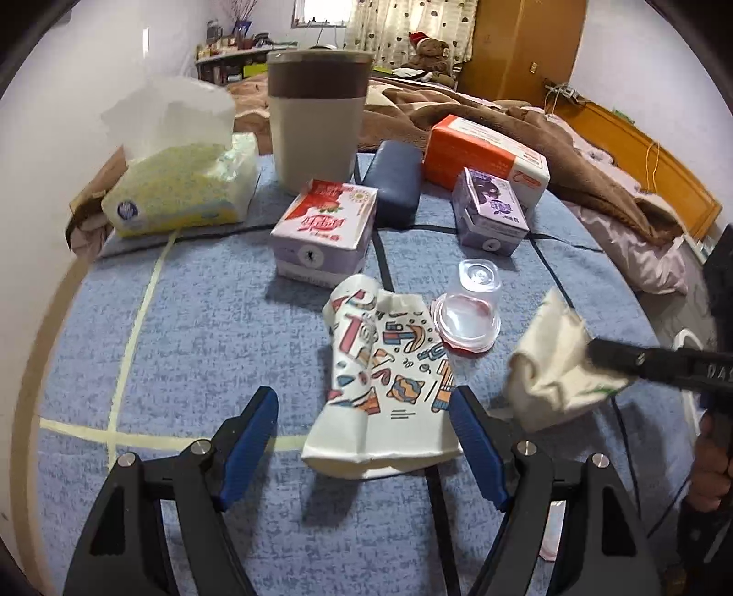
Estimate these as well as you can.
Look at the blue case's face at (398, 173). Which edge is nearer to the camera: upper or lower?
Lower
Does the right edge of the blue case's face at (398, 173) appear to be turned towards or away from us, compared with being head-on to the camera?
Away
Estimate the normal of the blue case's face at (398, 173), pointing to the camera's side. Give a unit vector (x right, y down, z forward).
(0.18, -0.56, -0.81)
